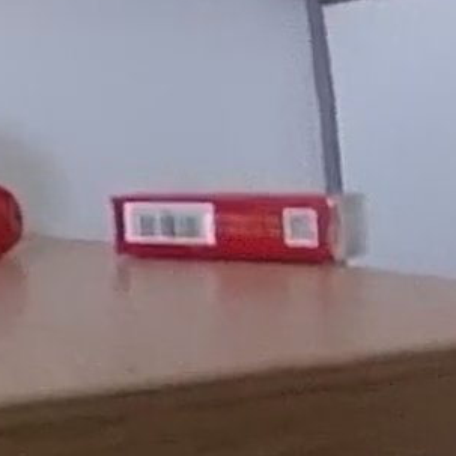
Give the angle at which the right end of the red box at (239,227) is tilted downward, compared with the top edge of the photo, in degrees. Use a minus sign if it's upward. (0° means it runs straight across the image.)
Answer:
1
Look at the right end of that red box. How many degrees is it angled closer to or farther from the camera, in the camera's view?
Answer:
closer by 20°
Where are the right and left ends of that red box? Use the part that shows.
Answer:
(362,230) and (115,227)
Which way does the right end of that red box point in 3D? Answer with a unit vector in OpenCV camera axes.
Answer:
x=0.94, y=-0.02, z=-0.35
